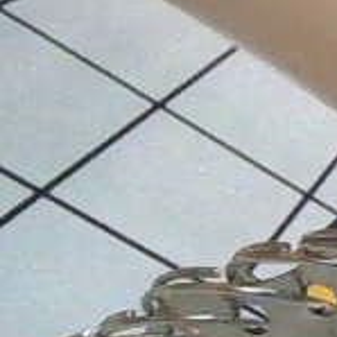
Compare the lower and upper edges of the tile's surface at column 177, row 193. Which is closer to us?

lower

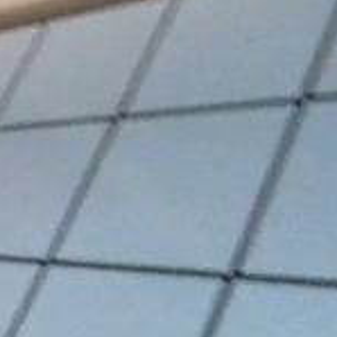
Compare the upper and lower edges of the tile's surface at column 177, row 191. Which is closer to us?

lower

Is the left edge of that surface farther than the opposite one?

yep

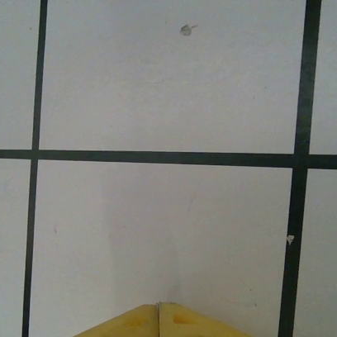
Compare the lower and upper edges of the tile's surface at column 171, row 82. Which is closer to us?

lower

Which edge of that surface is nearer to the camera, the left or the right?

right

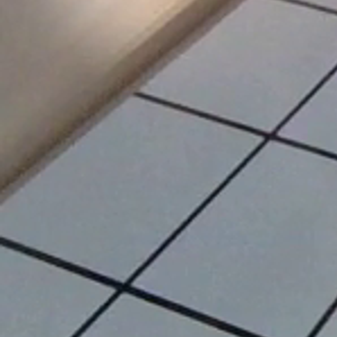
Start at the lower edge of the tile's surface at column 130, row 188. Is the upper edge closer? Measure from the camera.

nope

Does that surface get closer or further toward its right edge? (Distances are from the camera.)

closer

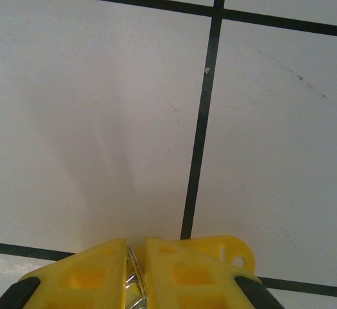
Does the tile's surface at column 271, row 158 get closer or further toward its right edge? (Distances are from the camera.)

further

